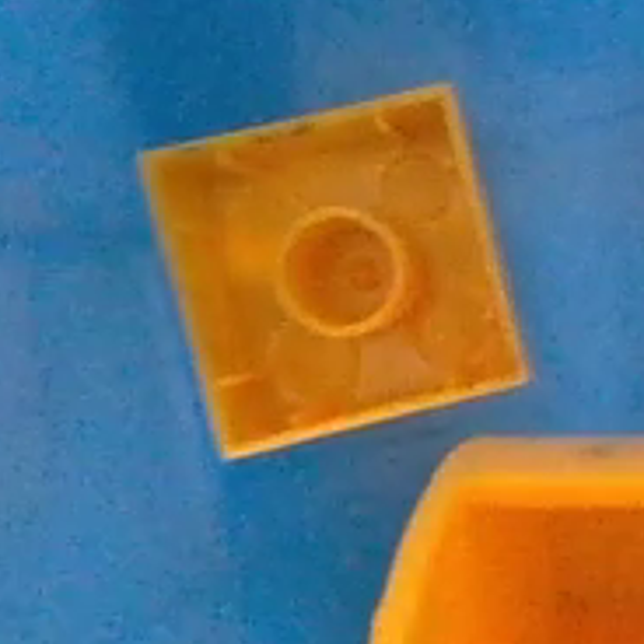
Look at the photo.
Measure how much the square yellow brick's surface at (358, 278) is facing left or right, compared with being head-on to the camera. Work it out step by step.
Normal (right, down, forward): x=-0.11, y=-0.05, z=-0.99
Result: left by 5°
